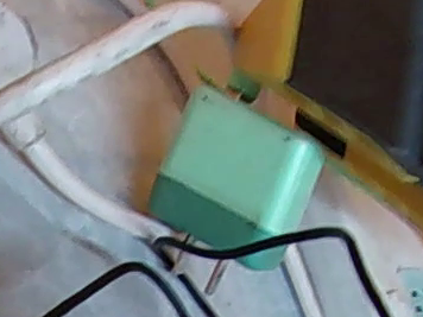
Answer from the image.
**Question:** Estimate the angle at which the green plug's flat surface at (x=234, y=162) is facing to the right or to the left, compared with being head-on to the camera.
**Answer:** Left by 1 degree

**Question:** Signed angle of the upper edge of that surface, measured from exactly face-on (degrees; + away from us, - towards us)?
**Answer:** 14

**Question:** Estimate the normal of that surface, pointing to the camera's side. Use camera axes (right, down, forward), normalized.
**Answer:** [-0.05, -0.24, -0.97]

